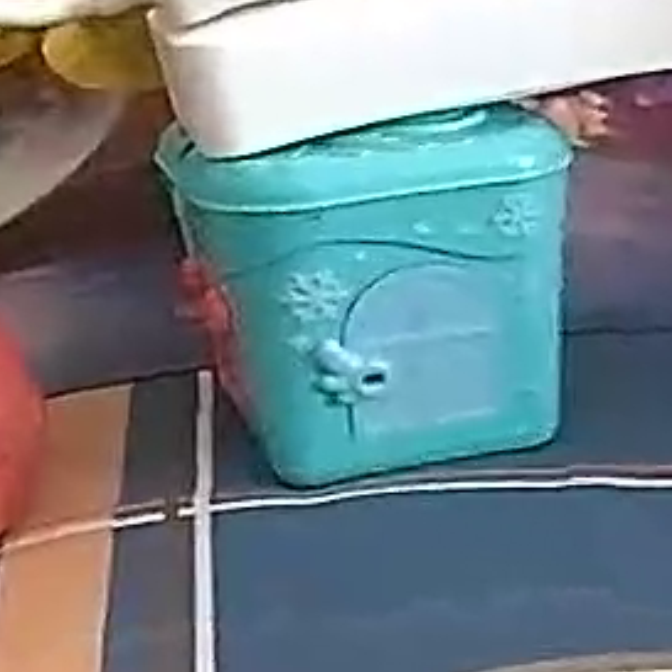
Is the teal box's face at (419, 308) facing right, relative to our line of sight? yes
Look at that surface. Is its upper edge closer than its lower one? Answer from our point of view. yes
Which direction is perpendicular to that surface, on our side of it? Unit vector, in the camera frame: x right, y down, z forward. x=0.26, y=0.40, z=-0.88
